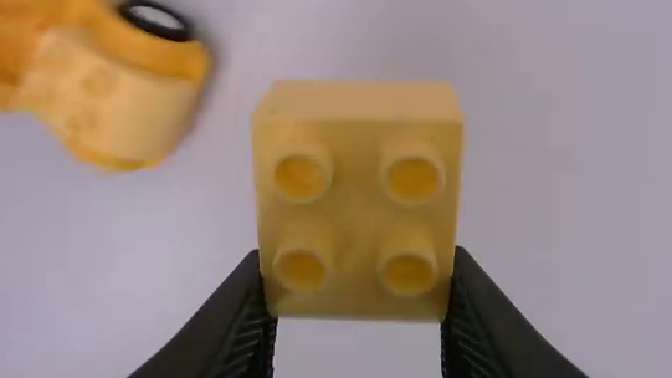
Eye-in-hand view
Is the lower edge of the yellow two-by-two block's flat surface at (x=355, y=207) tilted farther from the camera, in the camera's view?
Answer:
Yes
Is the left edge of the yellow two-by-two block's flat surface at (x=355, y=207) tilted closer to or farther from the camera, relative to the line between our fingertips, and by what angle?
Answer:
0°
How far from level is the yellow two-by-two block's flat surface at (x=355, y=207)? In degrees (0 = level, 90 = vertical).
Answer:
4°
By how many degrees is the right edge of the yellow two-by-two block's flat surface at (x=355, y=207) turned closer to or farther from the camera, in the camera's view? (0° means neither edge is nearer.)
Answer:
0°
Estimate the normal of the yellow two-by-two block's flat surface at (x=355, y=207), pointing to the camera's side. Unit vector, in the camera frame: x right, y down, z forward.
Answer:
x=-0.04, y=0.45, z=-0.89
